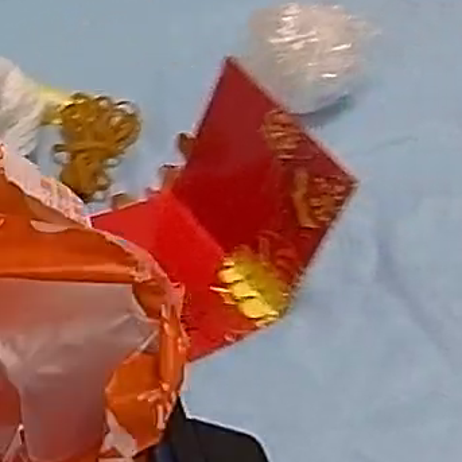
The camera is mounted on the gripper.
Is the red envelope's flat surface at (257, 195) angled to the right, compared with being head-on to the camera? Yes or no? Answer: No.
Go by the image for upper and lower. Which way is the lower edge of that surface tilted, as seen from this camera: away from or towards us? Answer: Away.
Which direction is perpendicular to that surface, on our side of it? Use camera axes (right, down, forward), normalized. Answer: (-0.75, 0.26, -0.61)
